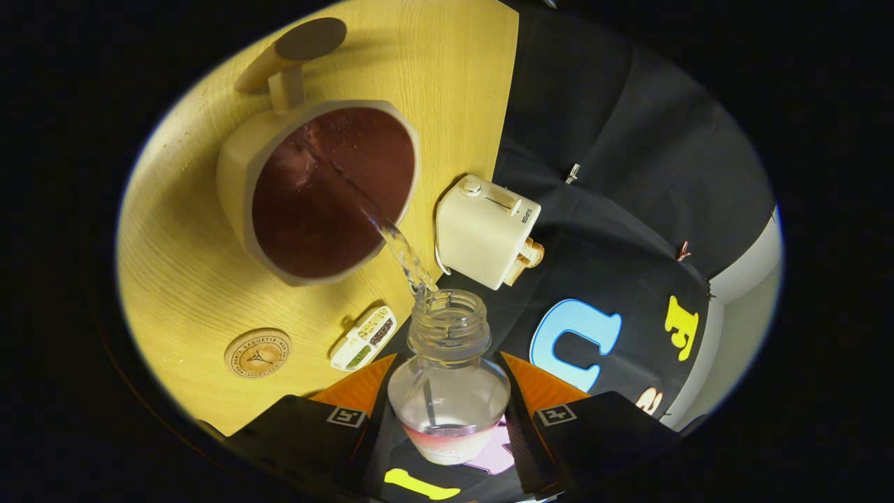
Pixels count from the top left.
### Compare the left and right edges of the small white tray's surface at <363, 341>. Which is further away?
the right edge

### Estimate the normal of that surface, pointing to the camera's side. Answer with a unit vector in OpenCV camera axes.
x=0.86, y=0.34, z=-0.37

